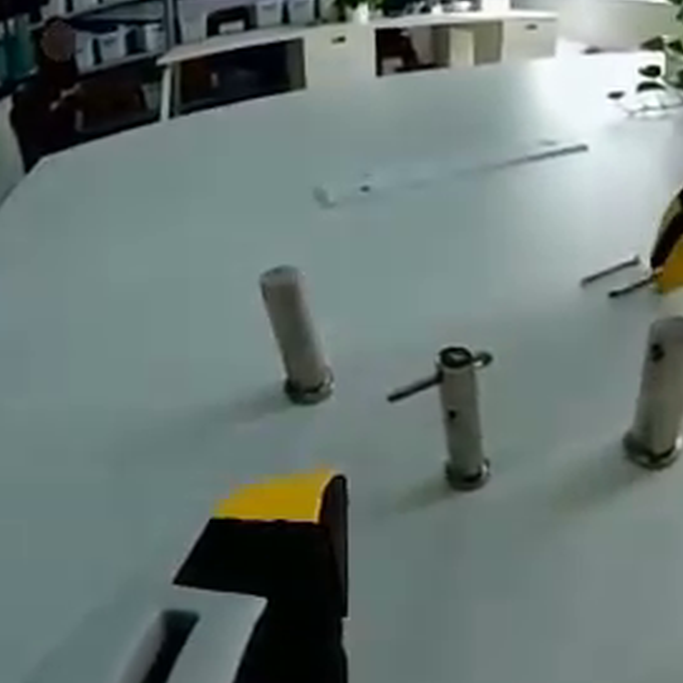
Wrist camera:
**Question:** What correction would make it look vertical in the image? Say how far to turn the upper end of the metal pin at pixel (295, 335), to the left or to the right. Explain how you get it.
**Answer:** Ends: upper (275, 267); lower (317, 401)
Result: turn it right by 17°

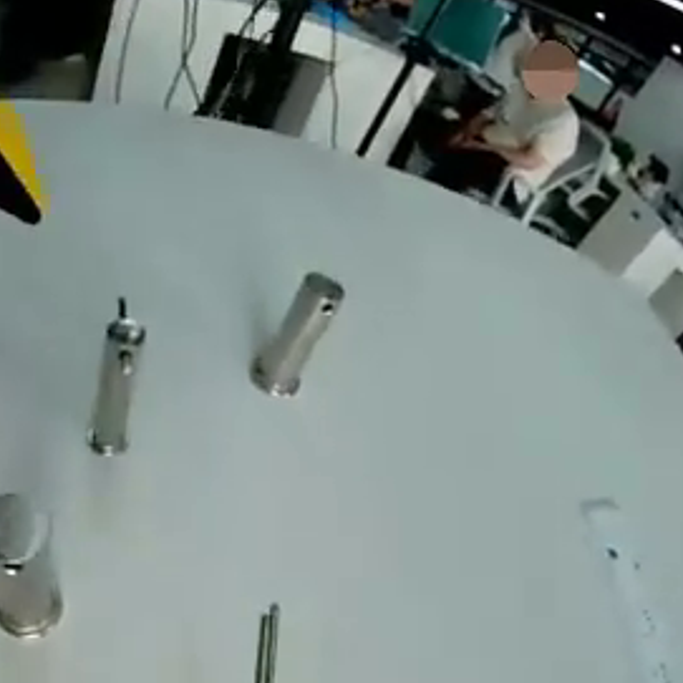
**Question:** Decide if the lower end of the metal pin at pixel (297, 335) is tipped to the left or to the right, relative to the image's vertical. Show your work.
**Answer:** Ends: lower (265, 392); upper (329, 278)
Result: left

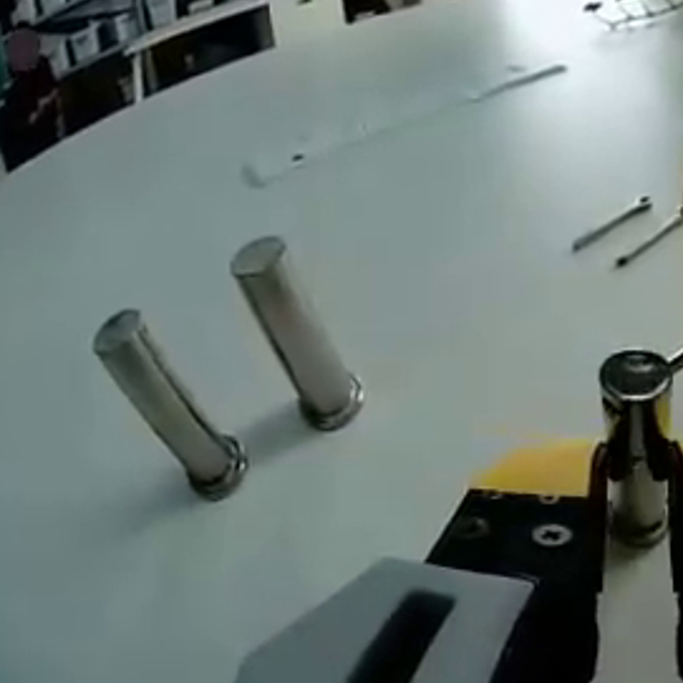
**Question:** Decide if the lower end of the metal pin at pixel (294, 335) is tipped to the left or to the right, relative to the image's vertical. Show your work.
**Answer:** Ends: lower (349, 422); upper (246, 245)
Result: right

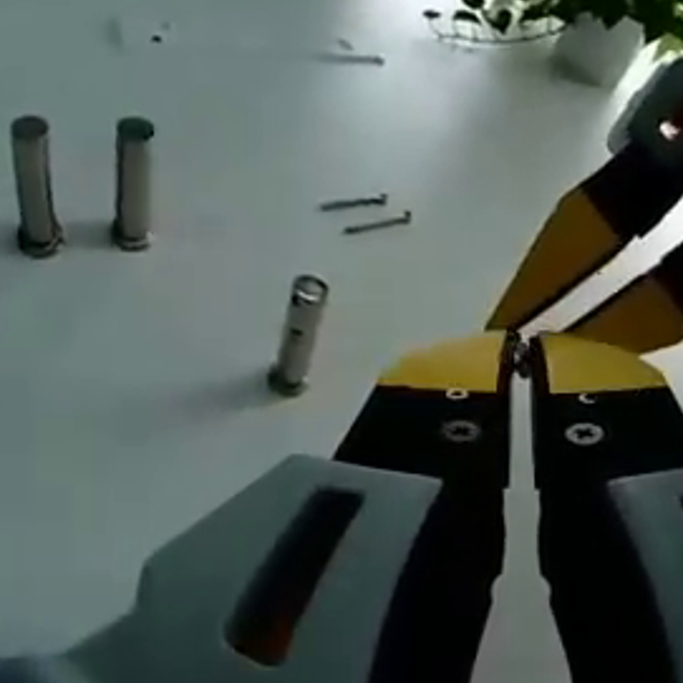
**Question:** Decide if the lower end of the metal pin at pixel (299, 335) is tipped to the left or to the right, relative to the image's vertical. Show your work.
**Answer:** Ends: lower (284, 393); upper (315, 276)
Result: left

